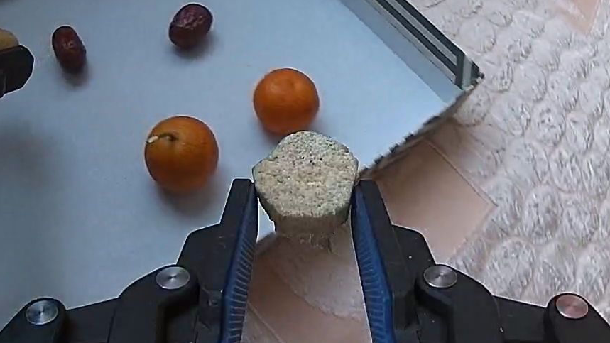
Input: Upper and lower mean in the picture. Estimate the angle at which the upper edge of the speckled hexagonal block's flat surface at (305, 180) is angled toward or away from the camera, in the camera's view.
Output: away by 30 degrees
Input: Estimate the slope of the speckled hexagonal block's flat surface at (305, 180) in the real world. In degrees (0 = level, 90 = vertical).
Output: 17 degrees
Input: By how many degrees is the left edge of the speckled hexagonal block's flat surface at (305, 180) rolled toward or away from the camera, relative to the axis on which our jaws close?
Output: away by 4 degrees
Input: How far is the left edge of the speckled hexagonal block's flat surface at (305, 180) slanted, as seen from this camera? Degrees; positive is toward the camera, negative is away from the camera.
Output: -3
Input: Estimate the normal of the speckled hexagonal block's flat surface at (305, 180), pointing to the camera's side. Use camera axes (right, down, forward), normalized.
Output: x=-0.05, y=-0.52, z=-0.85
